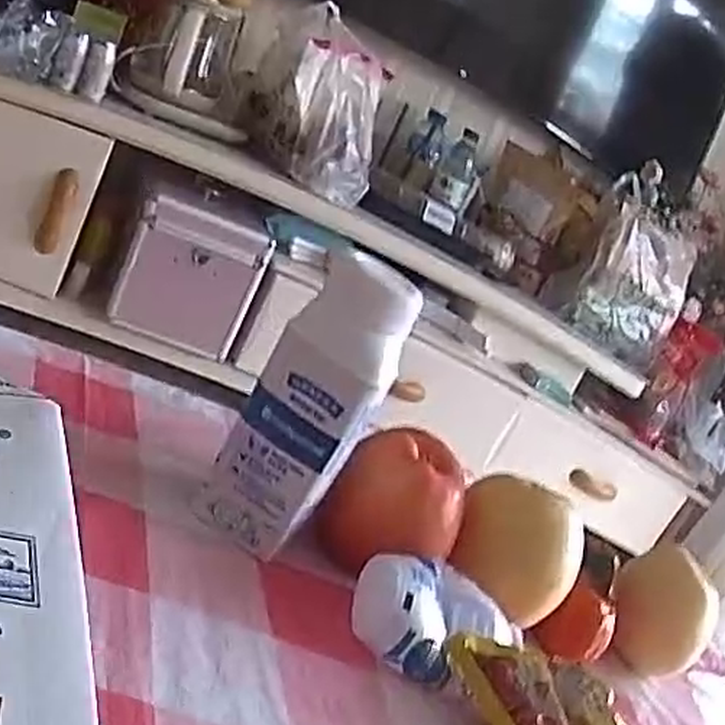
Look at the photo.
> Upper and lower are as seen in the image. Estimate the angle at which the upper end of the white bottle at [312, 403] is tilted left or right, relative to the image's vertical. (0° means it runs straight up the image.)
29° right
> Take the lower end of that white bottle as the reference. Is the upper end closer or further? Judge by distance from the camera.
closer
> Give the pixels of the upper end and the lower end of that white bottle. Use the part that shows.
[385, 265] and [232, 538]
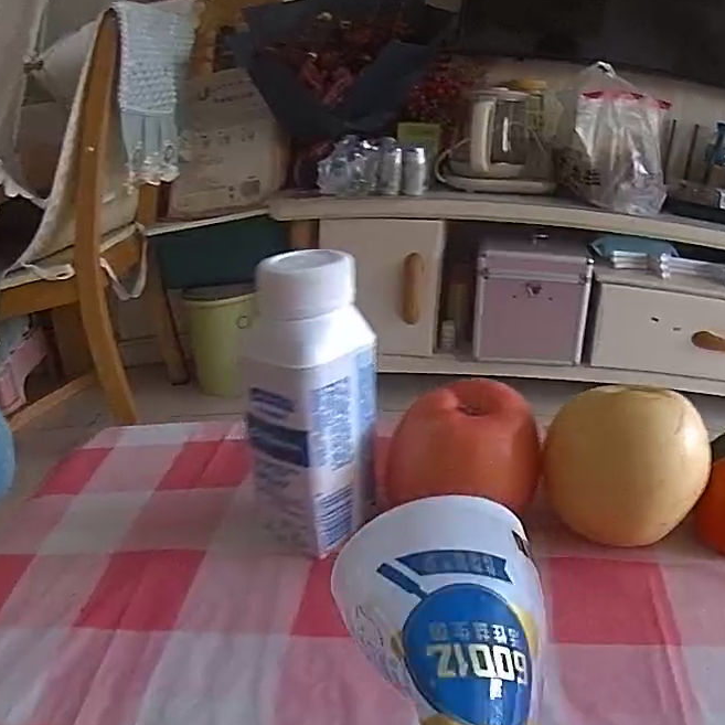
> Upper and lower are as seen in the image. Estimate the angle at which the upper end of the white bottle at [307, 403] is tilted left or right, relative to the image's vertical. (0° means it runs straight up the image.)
4° left
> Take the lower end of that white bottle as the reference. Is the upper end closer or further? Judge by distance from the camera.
closer
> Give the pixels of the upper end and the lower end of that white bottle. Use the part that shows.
[301, 250] and [323, 556]
